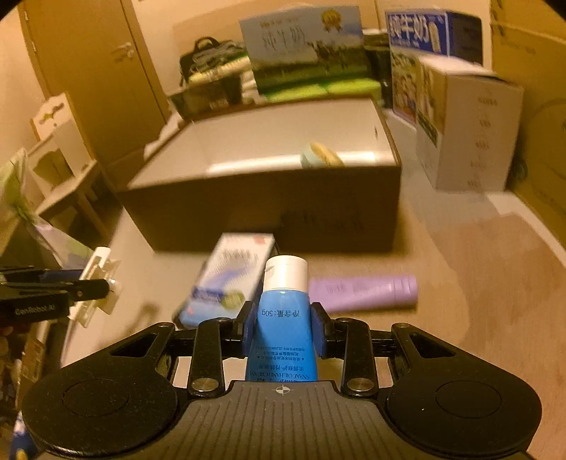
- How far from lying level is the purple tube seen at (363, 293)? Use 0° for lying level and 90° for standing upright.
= 10°
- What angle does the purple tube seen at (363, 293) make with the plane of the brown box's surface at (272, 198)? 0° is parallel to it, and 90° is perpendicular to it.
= 2°
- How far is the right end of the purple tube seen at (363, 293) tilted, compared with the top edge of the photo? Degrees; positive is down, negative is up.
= -3
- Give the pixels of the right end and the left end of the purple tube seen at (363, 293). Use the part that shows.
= (417, 289) and (308, 296)
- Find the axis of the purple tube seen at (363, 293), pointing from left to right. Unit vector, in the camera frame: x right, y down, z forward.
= [0.91, -0.12, -0.40]
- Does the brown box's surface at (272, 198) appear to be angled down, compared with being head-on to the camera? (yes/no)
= Yes
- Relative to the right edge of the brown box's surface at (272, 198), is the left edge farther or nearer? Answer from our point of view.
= Farther
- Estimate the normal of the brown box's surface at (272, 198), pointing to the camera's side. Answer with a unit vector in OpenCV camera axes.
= [-0.17, 0.70, -0.70]
